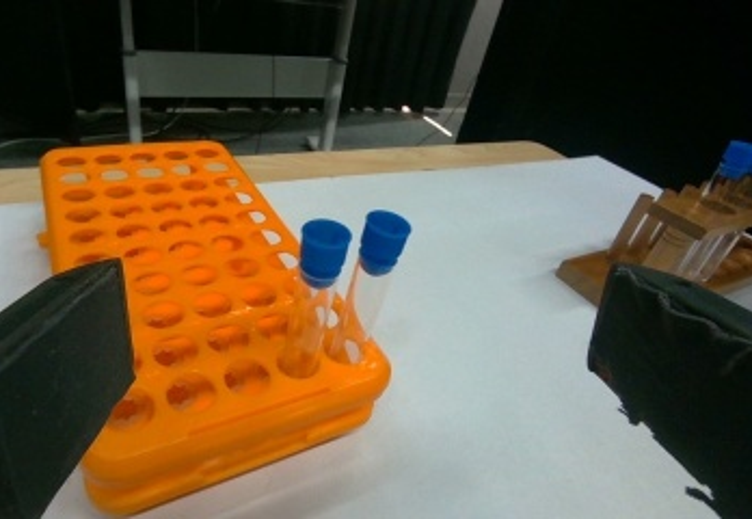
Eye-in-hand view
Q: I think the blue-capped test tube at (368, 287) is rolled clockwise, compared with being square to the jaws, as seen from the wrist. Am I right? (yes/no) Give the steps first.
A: Ends: lower (341, 362); upper (394, 213)
Axis, upper to lower (right, down, forward): [-0.25, 0.72, 0.65]
Fingers: [-0.12, -0.30, 0.95]
Result: Yes
